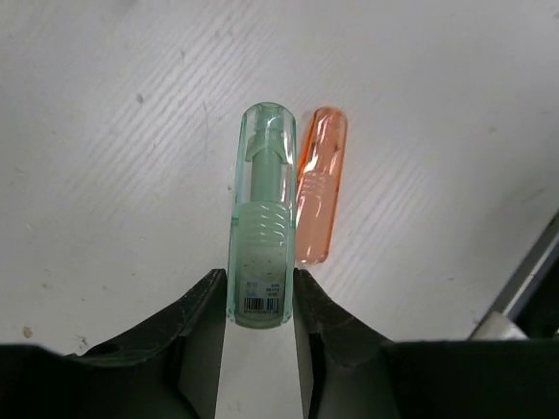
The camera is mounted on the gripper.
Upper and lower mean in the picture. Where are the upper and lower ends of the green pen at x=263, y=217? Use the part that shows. x=268, y=102 and x=259, y=328
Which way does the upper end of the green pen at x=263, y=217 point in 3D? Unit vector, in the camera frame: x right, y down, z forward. [0.04, -0.99, 0.14]
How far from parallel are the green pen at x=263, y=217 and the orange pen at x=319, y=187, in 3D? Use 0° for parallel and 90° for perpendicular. 5°
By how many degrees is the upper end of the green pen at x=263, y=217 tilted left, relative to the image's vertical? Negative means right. -2
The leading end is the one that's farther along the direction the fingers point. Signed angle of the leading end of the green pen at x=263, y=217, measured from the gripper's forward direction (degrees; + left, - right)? -3
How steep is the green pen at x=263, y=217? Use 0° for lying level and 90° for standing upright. 6°
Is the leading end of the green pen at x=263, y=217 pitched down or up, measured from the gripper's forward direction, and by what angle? 35° up
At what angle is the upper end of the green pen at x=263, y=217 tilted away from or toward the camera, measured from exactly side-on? 7° away
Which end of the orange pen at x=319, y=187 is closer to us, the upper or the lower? lower
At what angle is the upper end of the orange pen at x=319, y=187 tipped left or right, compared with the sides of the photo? 5° right
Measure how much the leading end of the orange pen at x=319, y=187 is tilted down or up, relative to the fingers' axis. 39° up
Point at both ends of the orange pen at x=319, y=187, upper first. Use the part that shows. x=326, y=107 and x=312, y=263
